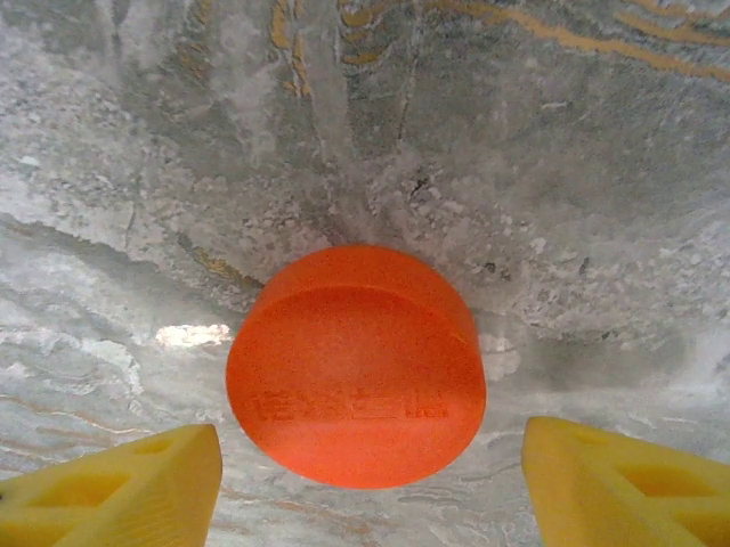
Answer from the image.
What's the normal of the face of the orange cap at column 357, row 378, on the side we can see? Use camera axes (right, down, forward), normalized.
x=-0.07, y=0.41, z=-0.91

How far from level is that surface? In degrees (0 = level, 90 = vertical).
2 degrees.

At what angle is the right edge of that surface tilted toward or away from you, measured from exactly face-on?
6 degrees toward.

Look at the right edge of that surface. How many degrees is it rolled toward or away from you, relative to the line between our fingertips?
4 degrees toward.

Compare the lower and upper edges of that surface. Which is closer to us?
Upper.

